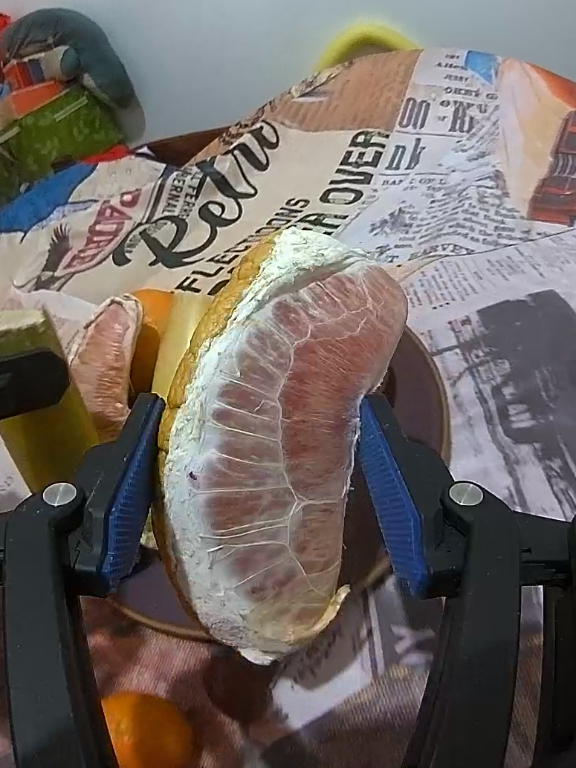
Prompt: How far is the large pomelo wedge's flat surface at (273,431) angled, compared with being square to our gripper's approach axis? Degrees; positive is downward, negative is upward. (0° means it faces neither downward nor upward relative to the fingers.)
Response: -32

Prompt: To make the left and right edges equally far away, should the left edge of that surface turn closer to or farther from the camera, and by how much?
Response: Turn it 25 degrees farther from the camera.

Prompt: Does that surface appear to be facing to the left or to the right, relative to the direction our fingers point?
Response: Right.

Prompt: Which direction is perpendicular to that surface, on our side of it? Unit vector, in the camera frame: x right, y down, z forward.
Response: x=0.45, y=-0.11, z=-0.89

